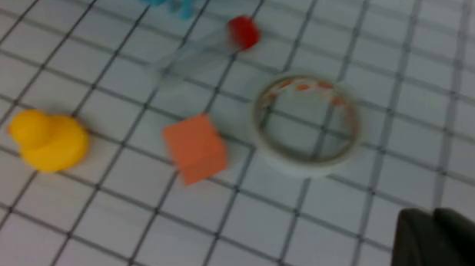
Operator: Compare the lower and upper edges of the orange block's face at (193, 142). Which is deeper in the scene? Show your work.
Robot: Normal (right, down, forward): x=-0.05, y=-0.47, z=-0.88
Result: the upper edge
